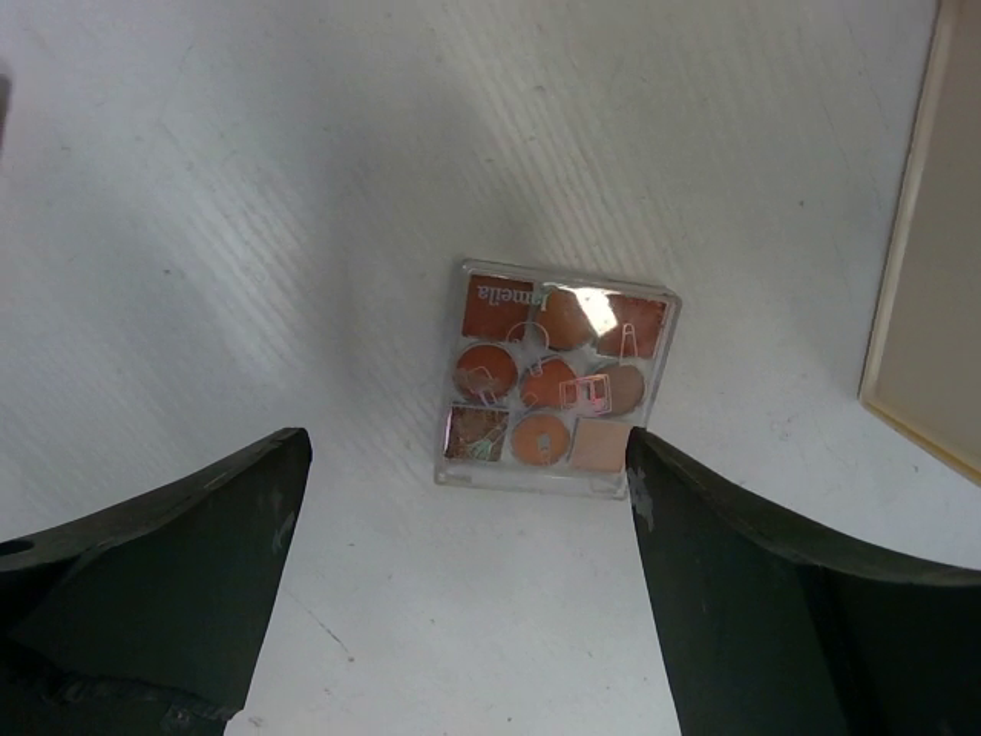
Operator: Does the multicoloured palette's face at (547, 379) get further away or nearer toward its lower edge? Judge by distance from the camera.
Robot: further away
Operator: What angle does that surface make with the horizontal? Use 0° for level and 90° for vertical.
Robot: 3°
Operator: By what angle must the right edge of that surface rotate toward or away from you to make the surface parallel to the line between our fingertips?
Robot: turn it toward me by 4°
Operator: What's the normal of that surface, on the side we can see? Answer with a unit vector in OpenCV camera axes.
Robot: (0.06, 0.34, -0.94)
